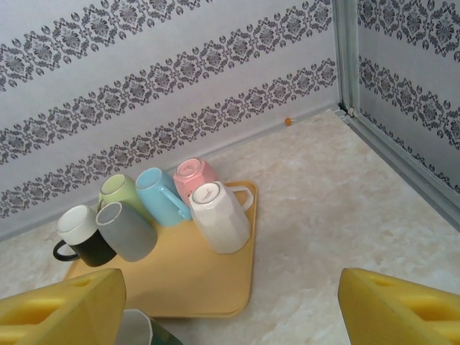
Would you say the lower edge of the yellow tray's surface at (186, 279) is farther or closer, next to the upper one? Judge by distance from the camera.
Closer.
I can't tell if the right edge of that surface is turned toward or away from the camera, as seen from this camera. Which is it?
Toward.
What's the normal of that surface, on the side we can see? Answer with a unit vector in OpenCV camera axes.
x=-0.32, y=-0.70, z=-0.64
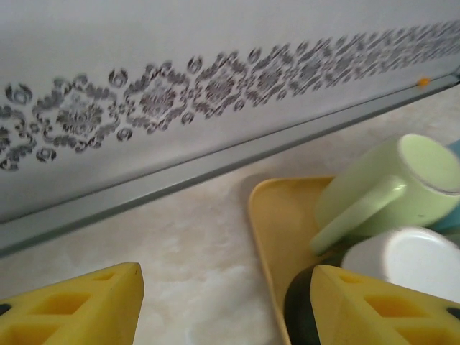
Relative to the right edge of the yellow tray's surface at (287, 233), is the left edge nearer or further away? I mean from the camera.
Nearer.
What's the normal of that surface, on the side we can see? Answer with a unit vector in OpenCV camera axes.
x=0.24, y=-0.55, z=-0.80
